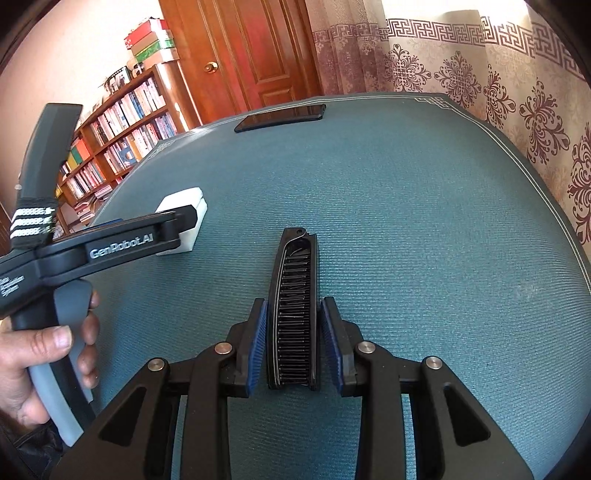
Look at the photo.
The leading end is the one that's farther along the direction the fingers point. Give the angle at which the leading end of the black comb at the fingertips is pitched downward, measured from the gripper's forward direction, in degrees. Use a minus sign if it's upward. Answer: -37
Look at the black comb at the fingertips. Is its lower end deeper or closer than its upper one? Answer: closer
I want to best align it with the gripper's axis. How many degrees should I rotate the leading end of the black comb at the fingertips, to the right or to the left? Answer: turn it 4 degrees left
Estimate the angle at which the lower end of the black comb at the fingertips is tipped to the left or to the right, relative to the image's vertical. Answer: 3 degrees left
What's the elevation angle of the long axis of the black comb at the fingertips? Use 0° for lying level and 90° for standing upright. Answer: 1 degree
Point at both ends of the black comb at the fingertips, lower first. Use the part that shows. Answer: (288, 390) and (297, 227)
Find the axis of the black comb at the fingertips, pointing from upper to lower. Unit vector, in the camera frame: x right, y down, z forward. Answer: (-0.04, 0.76, -0.65)
